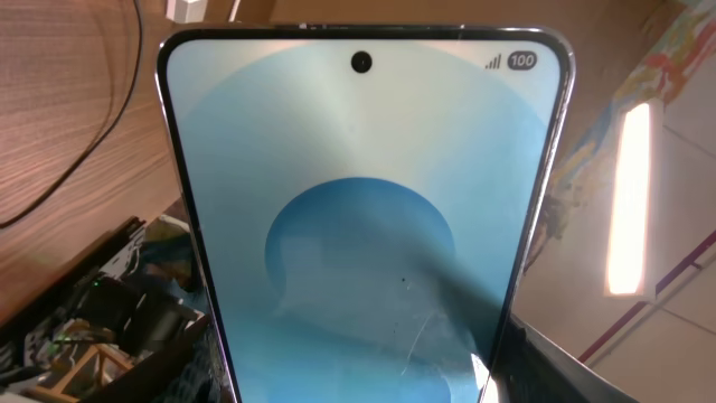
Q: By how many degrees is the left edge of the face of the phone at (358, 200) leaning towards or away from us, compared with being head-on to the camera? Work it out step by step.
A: Normal (right, down, forward): x=-0.03, y=0.42, z=-0.91
Result: Away by 2°.
